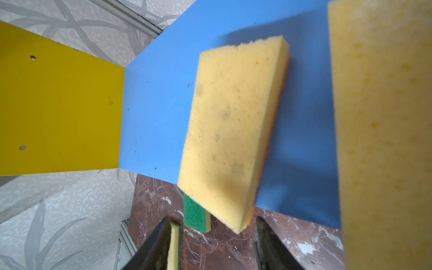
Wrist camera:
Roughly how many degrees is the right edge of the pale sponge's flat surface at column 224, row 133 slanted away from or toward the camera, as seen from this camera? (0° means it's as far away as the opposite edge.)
41° toward.
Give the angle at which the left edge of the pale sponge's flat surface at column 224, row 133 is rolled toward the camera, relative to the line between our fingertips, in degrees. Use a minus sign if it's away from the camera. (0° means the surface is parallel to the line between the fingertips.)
-47
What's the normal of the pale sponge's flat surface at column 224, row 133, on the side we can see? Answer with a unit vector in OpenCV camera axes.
[-0.70, -0.07, -0.71]
